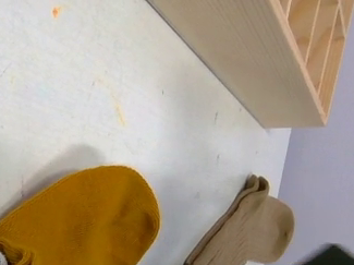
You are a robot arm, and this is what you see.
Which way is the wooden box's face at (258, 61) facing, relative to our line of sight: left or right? Left
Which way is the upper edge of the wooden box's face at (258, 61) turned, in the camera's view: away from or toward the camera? Toward the camera
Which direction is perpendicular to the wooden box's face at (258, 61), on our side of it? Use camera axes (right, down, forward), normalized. [-0.11, 0.97, -0.21]
